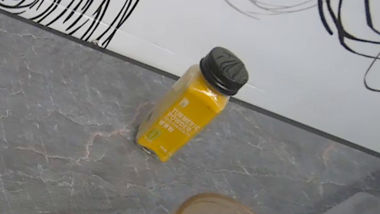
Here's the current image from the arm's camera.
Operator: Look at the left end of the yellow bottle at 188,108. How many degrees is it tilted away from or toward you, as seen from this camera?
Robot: 25° away from me
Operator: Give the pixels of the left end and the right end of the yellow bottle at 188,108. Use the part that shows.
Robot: 144,151 and 238,58
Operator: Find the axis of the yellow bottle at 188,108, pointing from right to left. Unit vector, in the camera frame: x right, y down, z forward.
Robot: x=-0.65, y=0.63, z=0.42
